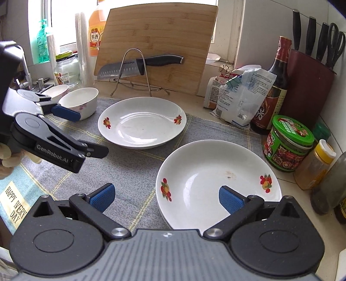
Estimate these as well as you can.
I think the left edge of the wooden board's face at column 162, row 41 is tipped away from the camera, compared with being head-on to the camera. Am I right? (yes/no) yes
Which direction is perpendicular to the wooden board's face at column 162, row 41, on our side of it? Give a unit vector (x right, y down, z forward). x=-0.37, y=0.24, z=-0.90
